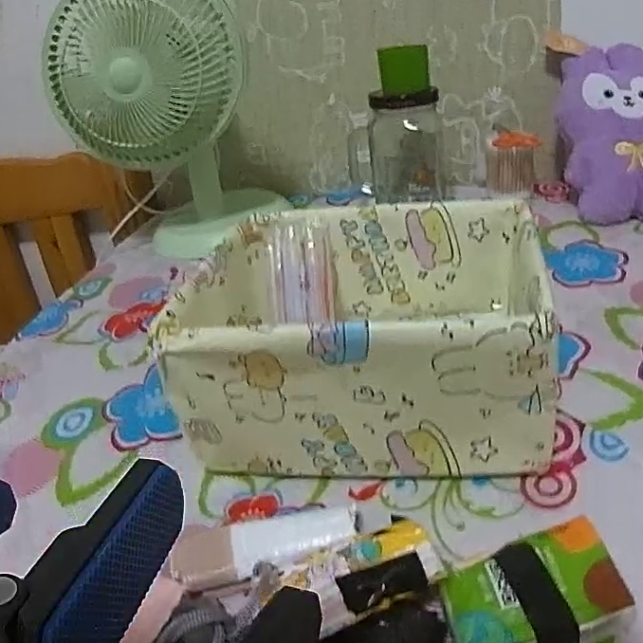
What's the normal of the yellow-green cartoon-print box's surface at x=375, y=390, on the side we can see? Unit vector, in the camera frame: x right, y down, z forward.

x=-0.19, y=0.54, z=-0.82

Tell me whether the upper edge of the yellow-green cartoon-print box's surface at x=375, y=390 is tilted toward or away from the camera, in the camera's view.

toward the camera

